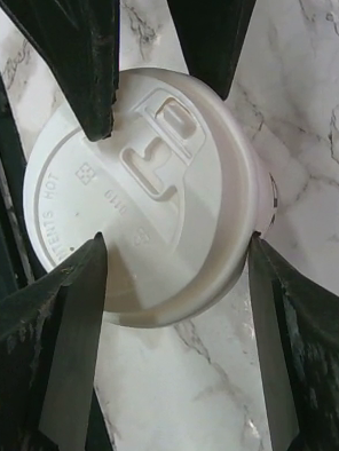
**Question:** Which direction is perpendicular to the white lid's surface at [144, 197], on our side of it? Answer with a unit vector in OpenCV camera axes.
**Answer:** x=-0.41, y=0.03, z=-0.91

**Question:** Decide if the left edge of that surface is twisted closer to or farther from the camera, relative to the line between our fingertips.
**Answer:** Farther from the camera.

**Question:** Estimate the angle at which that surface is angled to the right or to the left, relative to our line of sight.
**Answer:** 27 degrees to the left.

